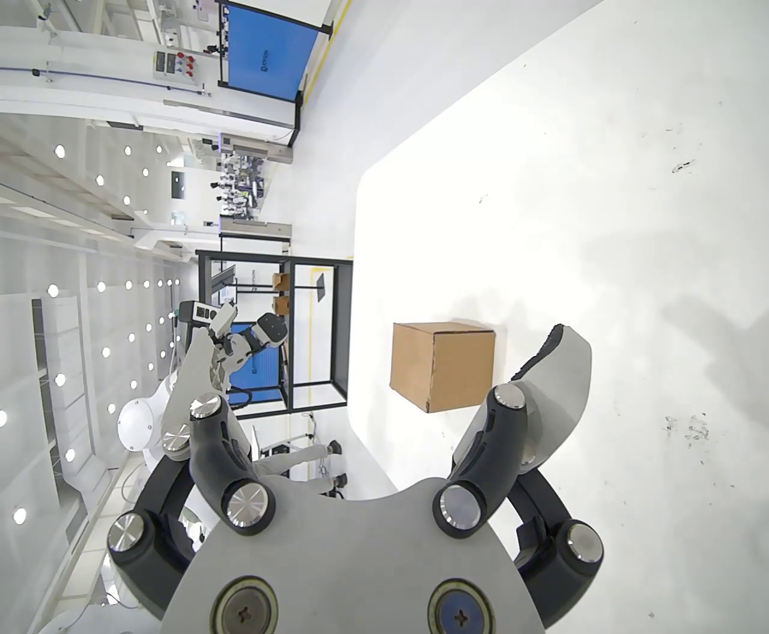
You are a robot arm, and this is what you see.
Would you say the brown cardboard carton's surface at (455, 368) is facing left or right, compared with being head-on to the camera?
Right.
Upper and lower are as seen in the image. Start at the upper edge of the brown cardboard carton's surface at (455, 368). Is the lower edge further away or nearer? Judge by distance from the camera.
Further away.
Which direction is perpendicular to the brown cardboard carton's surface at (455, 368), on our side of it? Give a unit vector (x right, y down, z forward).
[0.36, 0.12, -0.93]
